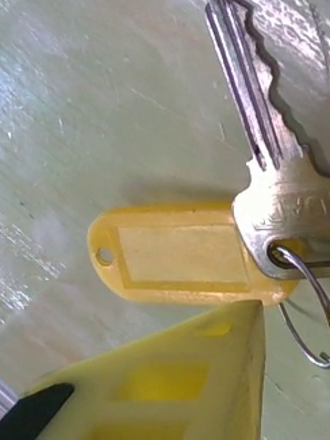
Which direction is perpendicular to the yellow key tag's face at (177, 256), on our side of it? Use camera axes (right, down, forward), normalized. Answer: (-0.55, 0.51, -0.67)
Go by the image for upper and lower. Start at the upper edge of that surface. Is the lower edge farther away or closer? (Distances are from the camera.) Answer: Farther away
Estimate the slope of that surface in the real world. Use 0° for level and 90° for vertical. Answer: 7°
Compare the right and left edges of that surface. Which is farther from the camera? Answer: The left edge
